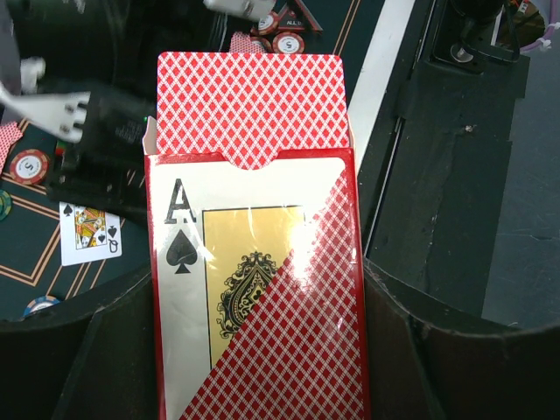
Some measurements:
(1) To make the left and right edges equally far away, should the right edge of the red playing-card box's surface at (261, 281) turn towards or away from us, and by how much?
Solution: Turn it 2° towards us.
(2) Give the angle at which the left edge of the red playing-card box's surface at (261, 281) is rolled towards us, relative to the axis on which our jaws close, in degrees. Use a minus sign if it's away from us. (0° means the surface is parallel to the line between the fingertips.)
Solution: 6
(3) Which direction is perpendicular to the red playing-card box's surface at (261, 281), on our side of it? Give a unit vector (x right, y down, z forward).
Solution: (0.09, -0.10, -0.99)
